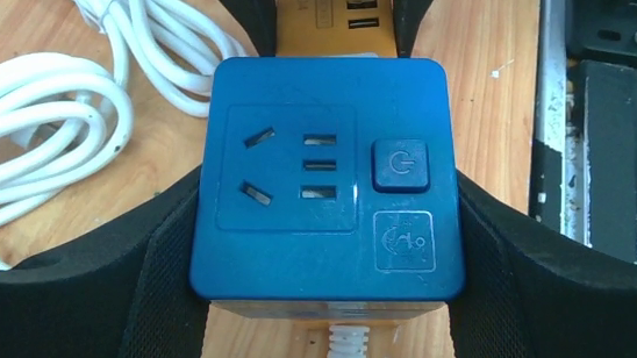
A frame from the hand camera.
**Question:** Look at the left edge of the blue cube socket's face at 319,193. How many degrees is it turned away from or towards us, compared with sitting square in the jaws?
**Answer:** away by 1 deg

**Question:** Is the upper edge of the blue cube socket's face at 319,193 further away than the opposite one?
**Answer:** yes

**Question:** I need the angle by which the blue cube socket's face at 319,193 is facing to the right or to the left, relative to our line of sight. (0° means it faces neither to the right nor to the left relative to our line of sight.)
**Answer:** left by 3 deg

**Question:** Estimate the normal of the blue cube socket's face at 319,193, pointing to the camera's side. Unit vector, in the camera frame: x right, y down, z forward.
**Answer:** (-0.04, -0.28, -0.96)

